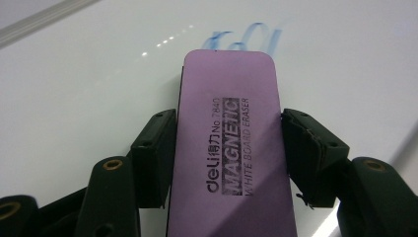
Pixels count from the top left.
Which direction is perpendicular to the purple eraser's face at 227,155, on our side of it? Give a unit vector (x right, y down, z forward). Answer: [0.02, -0.41, -0.91]
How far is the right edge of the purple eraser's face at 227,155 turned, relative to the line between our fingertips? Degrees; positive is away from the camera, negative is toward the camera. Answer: 1
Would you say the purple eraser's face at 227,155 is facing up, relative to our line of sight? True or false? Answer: true
